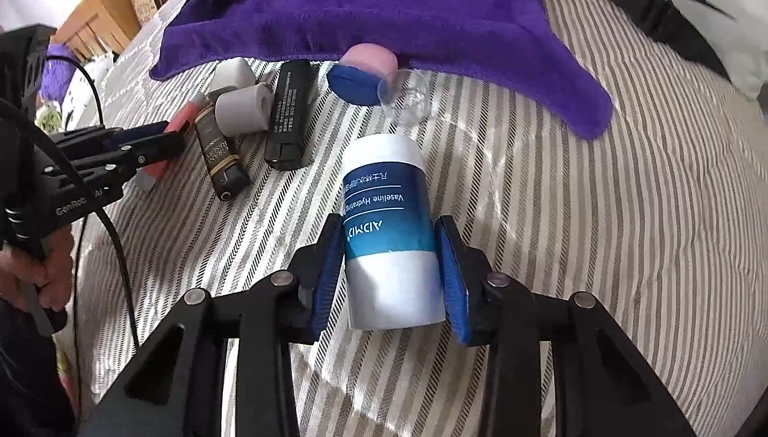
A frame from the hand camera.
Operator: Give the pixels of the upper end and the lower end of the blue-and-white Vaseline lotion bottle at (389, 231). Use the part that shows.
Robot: (381, 134) and (398, 328)
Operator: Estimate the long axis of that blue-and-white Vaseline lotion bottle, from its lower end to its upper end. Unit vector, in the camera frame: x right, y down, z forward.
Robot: x=-0.07, y=-0.96, z=0.25
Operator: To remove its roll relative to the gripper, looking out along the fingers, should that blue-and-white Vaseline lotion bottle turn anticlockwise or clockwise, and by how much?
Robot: turn it 7 deg clockwise
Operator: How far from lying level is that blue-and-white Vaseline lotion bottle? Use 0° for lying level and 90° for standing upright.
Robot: 4 deg
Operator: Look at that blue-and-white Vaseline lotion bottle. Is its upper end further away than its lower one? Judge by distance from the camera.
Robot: yep
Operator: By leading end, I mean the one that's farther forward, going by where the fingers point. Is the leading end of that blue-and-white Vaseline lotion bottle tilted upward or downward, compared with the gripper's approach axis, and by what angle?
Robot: 47 deg up
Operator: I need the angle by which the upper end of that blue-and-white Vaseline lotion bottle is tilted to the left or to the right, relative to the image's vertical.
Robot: 5 deg left
